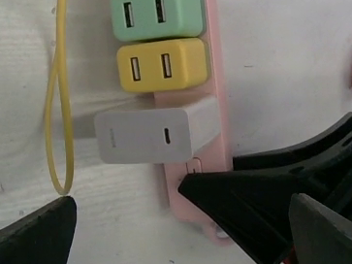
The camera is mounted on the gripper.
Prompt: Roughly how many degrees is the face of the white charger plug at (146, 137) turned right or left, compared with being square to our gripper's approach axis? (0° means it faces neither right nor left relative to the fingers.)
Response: Left by 20 deg.

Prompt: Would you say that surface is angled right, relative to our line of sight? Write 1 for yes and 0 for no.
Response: 0

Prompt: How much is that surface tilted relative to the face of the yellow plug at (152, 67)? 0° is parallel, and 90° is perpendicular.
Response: 4 deg.

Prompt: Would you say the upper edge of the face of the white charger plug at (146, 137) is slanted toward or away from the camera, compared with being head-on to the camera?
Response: Toward.

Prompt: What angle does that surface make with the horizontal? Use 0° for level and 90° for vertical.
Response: 53 deg.

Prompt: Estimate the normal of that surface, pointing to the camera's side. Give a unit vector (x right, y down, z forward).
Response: x=-0.33, y=0.18, z=-0.92

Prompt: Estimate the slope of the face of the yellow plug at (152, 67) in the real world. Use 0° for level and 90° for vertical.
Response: 54 deg.

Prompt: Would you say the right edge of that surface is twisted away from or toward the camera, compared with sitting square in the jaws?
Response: Toward.

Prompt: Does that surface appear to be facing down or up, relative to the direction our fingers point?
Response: Up.

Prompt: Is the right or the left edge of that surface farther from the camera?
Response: Left.

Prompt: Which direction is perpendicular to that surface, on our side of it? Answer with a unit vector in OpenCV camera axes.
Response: x=-0.34, y=0.25, z=-0.90

